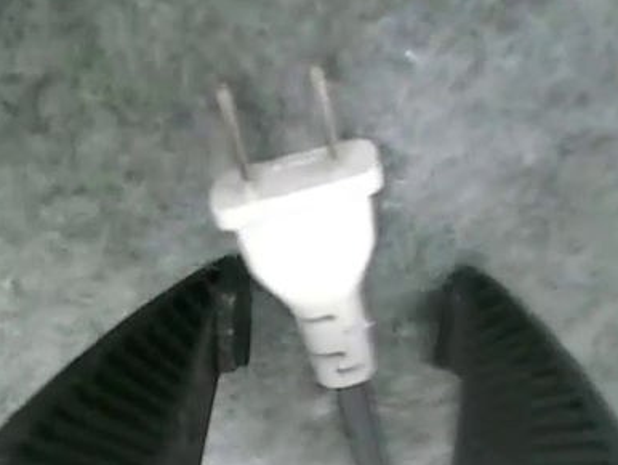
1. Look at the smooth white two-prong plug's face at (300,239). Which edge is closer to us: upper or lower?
The upper edge.
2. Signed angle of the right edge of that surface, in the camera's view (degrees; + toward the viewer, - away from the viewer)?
0
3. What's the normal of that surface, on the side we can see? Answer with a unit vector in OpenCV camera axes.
x=0.02, y=0.44, z=-0.90
